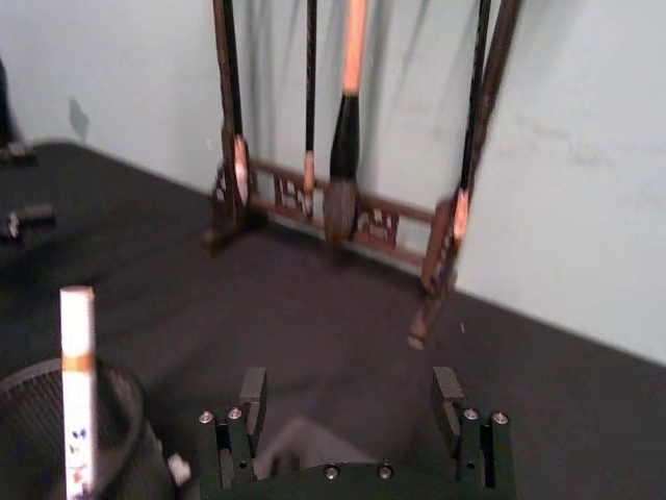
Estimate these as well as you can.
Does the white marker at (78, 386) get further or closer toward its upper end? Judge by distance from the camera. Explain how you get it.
Ends: upper (76, 286); lower (80, 497)
Axis, lower to upper (right, down, forward): x=0.03, y=-1.00, z=-0.07
Result: Closer.
